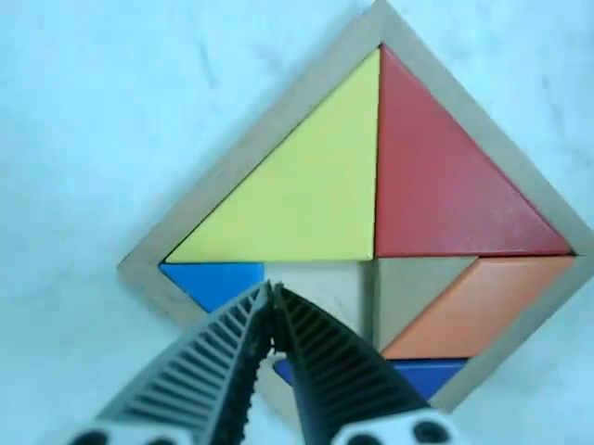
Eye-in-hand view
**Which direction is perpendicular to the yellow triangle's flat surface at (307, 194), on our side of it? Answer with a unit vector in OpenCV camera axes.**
(0.03, 0.12, -0.99)

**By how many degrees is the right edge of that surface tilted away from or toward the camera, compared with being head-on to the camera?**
3 deg away

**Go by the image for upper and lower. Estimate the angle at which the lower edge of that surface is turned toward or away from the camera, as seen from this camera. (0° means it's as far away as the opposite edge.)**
3 deg away

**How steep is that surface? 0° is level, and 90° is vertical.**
1 deg

